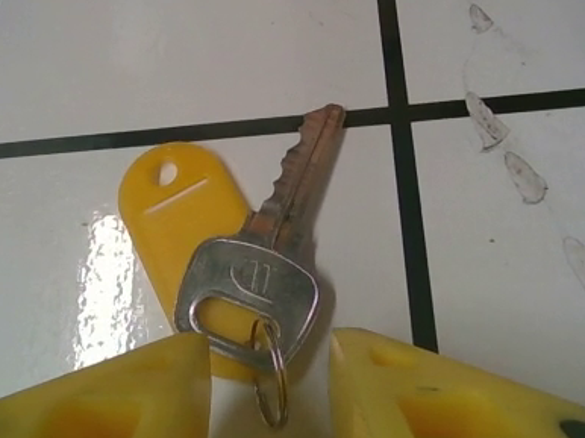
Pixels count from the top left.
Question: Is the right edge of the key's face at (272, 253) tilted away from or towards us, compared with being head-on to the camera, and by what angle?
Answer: Towards by 7°

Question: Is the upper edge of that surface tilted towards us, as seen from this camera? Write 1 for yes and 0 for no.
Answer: 0

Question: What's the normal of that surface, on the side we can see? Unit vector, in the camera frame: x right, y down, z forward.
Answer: x=-0.08, y=-0.35, z=-0.93

